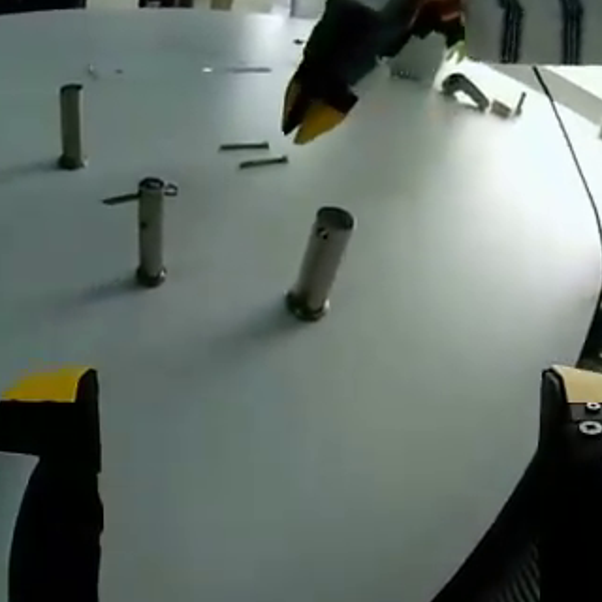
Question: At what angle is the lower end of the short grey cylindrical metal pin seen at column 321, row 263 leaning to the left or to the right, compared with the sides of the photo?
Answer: 19 deg to the left

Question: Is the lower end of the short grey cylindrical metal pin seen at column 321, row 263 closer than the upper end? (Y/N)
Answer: N

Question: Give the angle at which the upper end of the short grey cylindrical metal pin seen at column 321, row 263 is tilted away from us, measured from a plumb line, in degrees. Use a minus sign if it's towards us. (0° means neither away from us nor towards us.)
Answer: 0

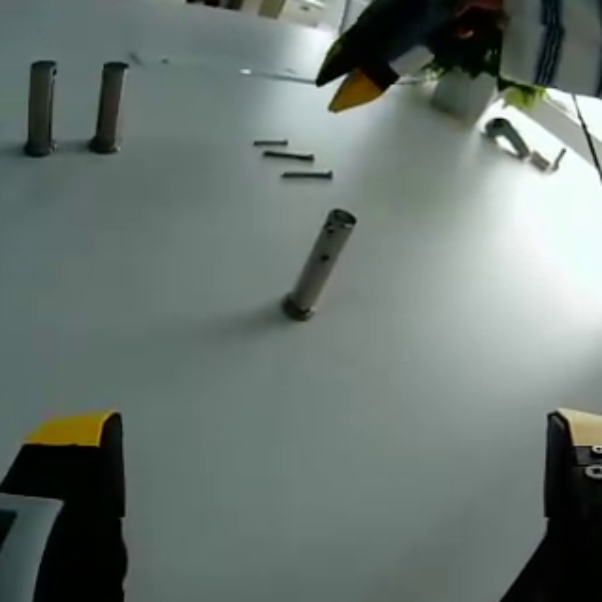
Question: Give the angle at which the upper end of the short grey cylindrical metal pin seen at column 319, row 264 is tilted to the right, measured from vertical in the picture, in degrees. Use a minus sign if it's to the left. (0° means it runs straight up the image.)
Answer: 26

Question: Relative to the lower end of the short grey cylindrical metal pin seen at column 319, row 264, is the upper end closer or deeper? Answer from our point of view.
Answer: closer

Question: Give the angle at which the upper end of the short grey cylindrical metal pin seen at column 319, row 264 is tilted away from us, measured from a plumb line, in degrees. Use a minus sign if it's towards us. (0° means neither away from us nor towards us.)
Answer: 0

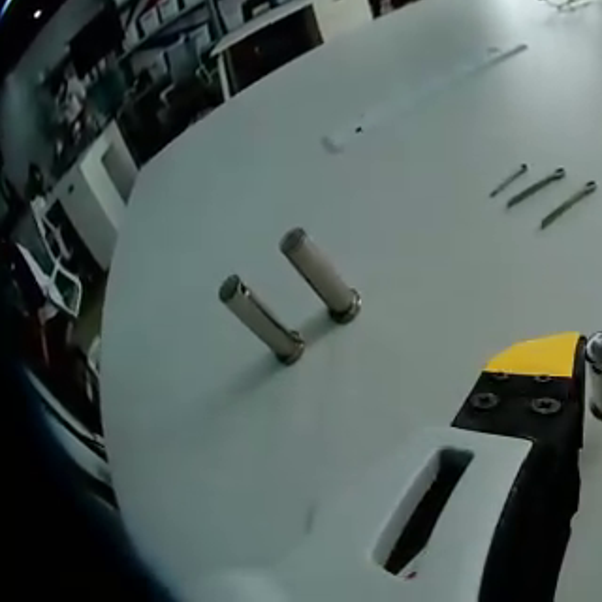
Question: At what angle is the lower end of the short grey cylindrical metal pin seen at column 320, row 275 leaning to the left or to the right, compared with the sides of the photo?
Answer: 39 deg to the right

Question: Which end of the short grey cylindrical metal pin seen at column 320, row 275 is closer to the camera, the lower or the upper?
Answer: the upper end

